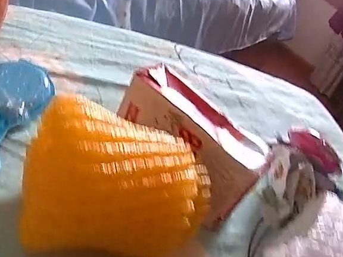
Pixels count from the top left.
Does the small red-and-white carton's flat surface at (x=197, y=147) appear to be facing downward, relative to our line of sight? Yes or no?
yes
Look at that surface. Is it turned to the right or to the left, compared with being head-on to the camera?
left
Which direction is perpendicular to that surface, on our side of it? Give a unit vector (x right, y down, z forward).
[-0.47, 0.29, -0.83]
